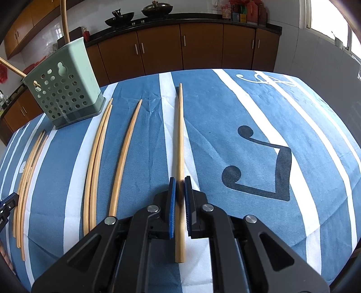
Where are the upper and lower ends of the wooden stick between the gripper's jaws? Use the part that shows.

<180, 83> and <179, 262>

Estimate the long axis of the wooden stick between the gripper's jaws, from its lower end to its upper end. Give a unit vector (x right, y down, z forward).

x=0.00, y=-0.79, z=0.62

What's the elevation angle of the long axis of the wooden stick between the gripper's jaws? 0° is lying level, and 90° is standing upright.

0°

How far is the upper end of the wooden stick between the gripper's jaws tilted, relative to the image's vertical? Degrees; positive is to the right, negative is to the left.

0

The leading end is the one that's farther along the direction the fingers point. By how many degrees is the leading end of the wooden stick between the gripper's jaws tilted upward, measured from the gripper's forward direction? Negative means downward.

37

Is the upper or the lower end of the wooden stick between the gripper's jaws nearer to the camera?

Lower

